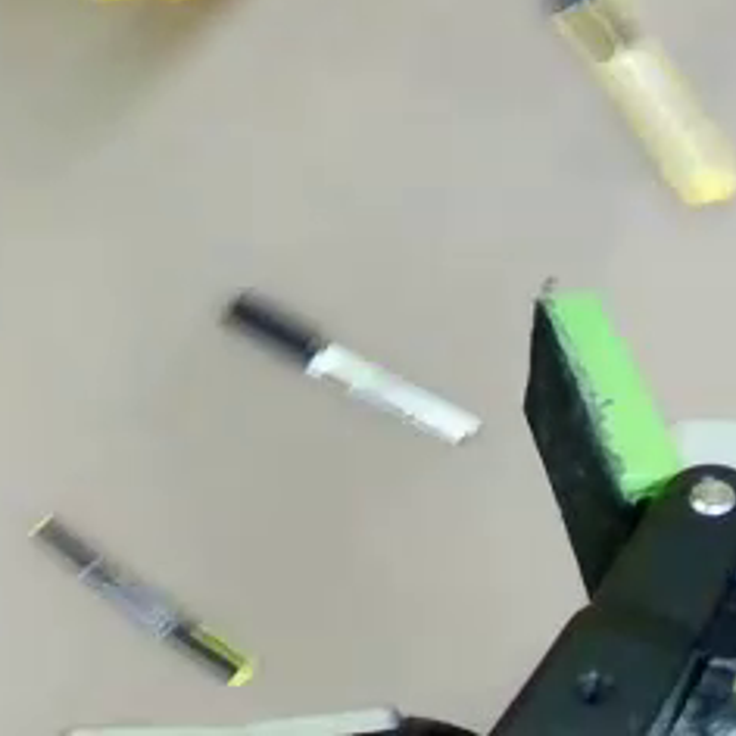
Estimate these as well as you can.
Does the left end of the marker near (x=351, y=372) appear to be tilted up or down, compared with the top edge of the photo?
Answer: Up
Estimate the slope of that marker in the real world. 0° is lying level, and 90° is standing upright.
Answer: 1 degree
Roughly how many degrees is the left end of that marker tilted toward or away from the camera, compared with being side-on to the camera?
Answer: Toward the camera by 5 degrees
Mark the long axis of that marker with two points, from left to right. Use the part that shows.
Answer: (x=230, y=305) and (x=474, y=436)
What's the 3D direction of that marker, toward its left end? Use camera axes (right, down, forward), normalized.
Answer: (-0.87, -0.48, -0.09)
